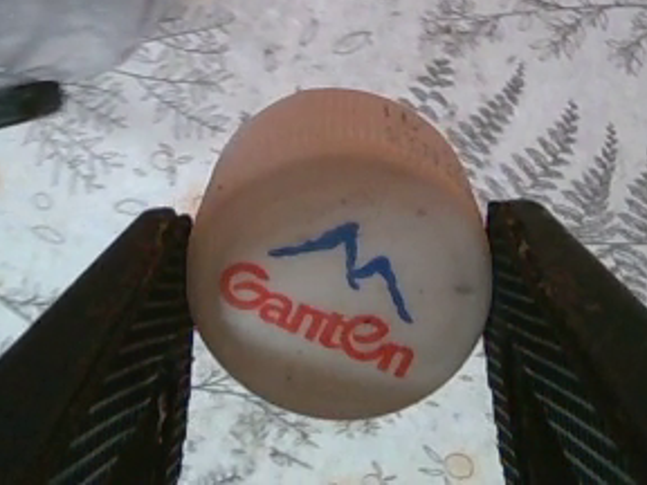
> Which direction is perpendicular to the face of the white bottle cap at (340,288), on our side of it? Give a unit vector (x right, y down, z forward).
[0.01, 0.52, -0.85]
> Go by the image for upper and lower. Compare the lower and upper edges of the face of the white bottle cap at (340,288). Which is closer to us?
The upper edge
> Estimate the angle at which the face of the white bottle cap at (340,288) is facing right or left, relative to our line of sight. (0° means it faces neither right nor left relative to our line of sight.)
Right by 2 degrees
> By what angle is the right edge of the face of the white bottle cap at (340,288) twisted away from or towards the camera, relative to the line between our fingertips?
Away from the camera by 1 degree
